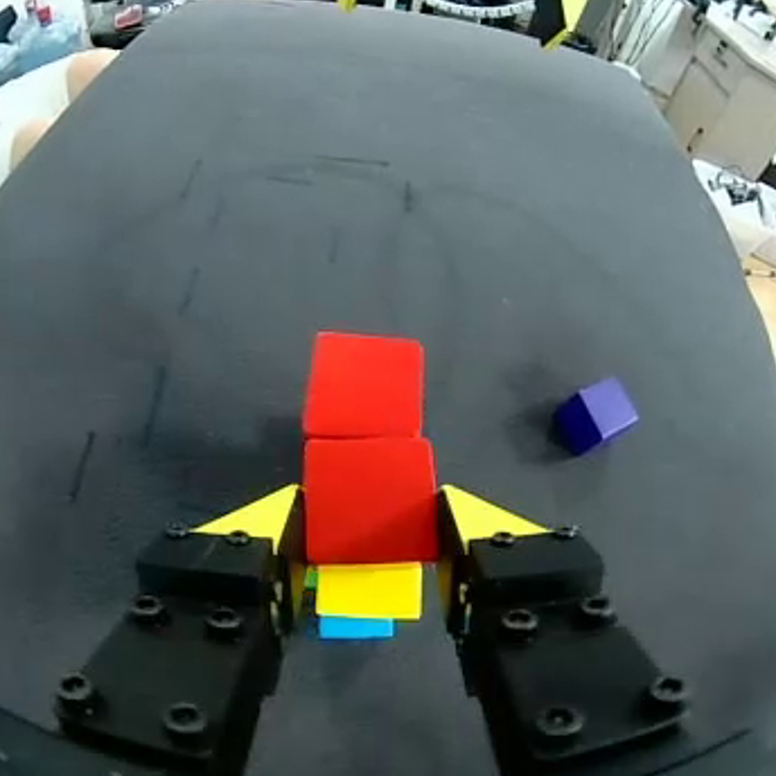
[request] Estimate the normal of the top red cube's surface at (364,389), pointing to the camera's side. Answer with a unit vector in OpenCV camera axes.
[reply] (0.12, -0.41, -0.90)
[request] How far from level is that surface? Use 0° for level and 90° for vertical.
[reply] 2 deg.
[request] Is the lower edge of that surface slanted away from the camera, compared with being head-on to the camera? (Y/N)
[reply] N
